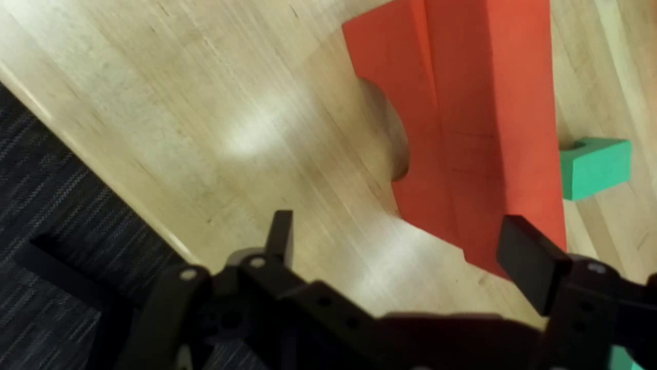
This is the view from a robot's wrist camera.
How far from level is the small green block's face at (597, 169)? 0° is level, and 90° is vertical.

0 degrees

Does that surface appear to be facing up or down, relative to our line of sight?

down

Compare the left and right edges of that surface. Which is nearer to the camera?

left

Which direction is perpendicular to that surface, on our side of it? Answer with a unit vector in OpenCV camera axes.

x=0.38, y=0.18, z=-0.91

